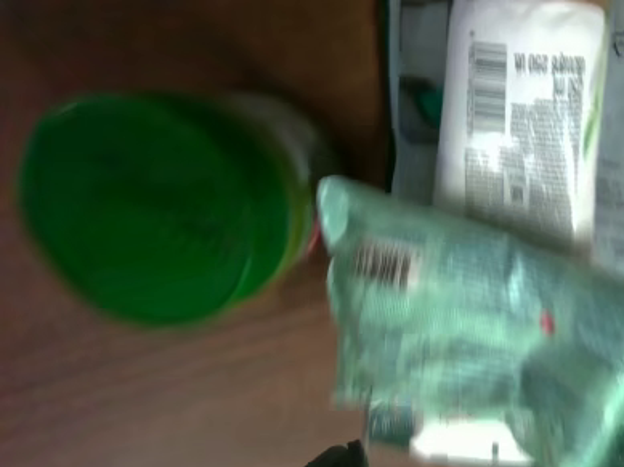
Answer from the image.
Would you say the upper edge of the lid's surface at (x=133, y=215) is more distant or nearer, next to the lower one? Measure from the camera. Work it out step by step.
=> Normal (right, down, forward): x=-0.34, y=0.24, z=-0.91
Result: nearer
